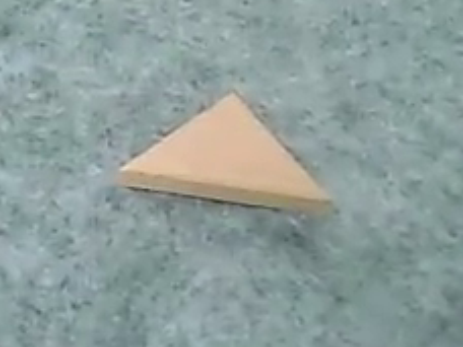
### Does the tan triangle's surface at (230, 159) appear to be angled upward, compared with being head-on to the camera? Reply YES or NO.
YES

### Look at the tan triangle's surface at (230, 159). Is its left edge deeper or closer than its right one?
Closer.

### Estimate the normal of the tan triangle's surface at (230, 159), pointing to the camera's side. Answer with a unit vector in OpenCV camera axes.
(0.21, -0.50, -0.84)

